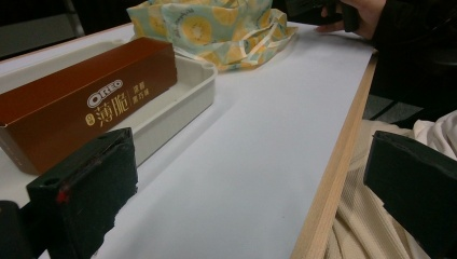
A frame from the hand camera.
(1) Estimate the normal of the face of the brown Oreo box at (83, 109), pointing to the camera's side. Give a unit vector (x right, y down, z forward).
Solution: (0.88, 0.31, -0.37)
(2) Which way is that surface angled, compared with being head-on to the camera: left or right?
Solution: Right.
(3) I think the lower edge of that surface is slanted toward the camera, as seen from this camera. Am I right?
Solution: Nope.
